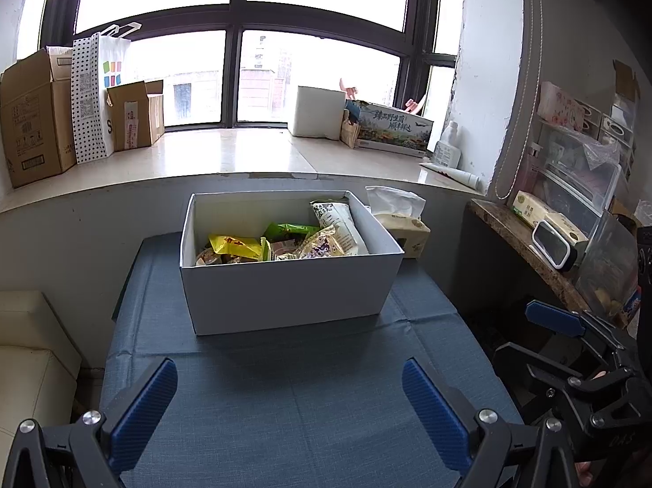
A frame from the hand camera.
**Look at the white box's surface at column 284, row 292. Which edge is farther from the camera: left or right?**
right

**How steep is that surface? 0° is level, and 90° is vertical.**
90°

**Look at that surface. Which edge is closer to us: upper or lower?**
upper

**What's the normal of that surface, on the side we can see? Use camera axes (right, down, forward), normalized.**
[0.32, 0.56, -0.77]

